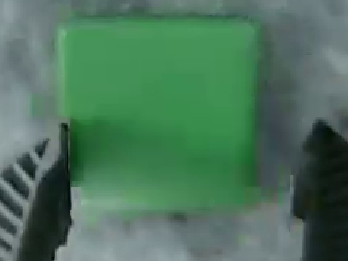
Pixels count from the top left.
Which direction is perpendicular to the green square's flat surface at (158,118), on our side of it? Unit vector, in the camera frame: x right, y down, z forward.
x=0.02, y=0.31, z=-0.95
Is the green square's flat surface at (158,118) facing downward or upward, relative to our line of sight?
Down.
